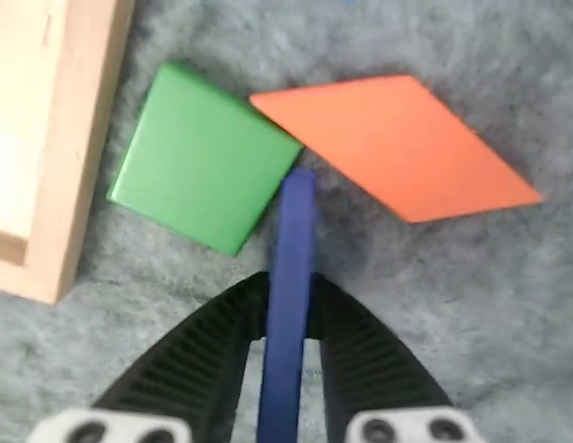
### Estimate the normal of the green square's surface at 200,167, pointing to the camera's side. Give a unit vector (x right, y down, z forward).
[0.00, 0.38, -0.93]

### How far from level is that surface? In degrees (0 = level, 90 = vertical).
3°.

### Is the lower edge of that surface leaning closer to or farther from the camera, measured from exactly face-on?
Farther from the camera.

